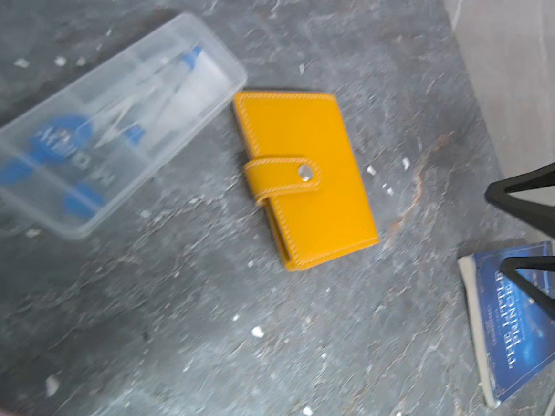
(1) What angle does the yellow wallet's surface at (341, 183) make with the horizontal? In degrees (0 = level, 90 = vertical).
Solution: 2°
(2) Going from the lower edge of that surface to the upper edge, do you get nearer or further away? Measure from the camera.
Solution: further away
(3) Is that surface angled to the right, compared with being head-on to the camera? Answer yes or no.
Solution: yes
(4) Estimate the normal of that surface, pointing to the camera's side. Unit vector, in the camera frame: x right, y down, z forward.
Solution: x=0.36, y=-0.33, z=-0.87
